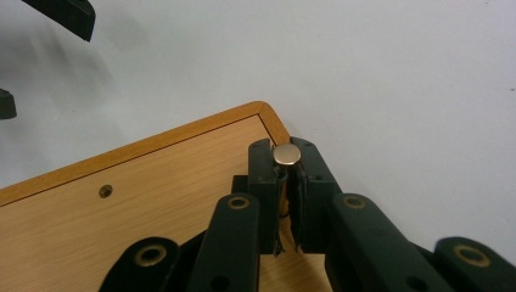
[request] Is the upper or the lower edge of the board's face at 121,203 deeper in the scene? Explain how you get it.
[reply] Normal (right, down, forward): (-0.02, -0.51, -0.86)
Result: Upper.
